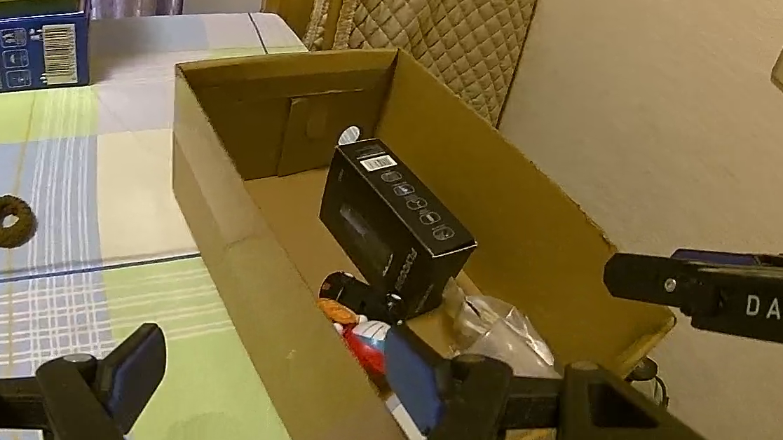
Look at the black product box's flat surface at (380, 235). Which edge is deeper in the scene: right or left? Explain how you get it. Normal (right, down, forward): x=-0.77, y=0.23, z=-0.60
Result: left
